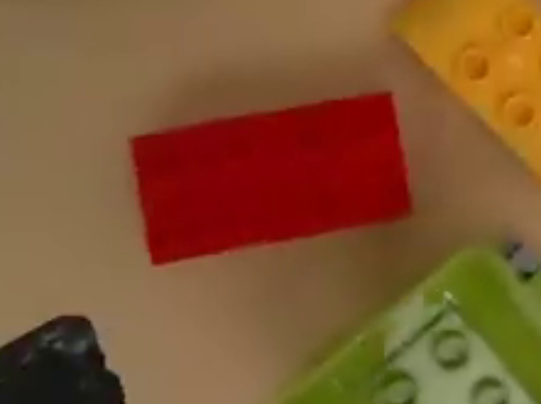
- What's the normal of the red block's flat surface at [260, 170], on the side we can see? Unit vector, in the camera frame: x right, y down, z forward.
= (-0.09, 0.12, -0.99)
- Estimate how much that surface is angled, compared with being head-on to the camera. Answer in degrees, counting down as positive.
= 5
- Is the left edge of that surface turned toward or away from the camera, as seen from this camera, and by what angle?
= away by 6 degrees
